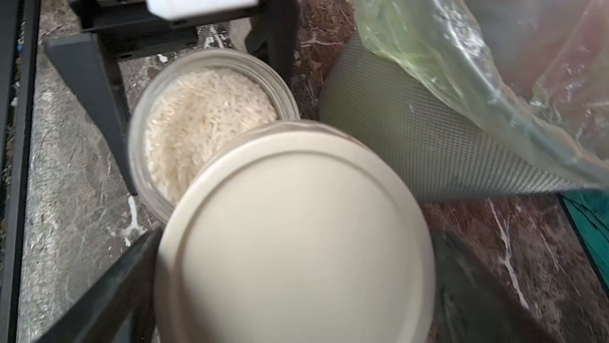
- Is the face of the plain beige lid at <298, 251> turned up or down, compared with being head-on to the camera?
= Down.
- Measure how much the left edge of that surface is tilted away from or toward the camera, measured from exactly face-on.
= Toward the camera by 5°.
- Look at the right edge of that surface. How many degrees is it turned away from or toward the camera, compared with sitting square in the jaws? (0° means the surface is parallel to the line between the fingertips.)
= Away from the camera by 4°.
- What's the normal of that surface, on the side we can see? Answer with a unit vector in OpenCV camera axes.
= [0.09, 0.26, -0.96]
